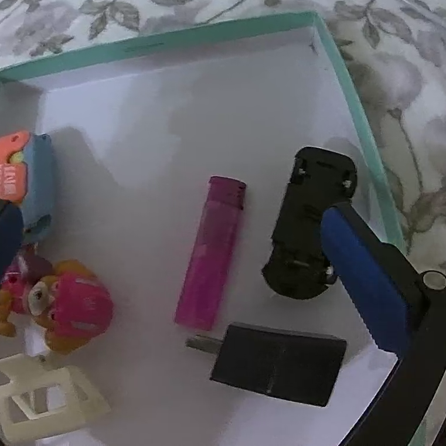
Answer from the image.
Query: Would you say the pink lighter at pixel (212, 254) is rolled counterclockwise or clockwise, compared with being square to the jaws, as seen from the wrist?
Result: clockwise
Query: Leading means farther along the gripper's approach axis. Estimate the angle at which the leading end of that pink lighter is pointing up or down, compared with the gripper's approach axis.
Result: 47° up
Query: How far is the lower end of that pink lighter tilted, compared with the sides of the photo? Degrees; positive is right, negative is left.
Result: -17
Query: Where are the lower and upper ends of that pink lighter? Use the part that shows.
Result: (188, 327) and (233, 179)
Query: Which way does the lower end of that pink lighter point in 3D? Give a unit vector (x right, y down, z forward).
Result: [-0.26, 0.95, -0.17]
